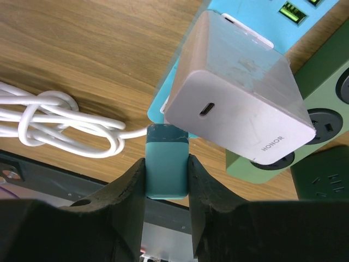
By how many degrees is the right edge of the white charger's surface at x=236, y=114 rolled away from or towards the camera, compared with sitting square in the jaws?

towards by 11°

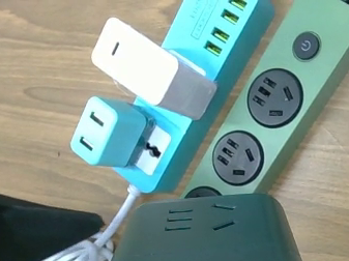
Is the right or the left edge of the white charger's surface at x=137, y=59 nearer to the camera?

right

